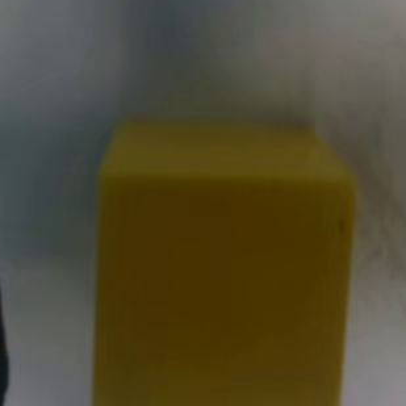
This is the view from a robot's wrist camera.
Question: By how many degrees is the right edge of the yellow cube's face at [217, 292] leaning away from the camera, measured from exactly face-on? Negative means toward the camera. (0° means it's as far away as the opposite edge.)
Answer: 2

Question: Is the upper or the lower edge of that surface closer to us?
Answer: Upper.

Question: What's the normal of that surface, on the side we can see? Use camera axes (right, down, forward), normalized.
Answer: (0.02, 0.27, -0.96)

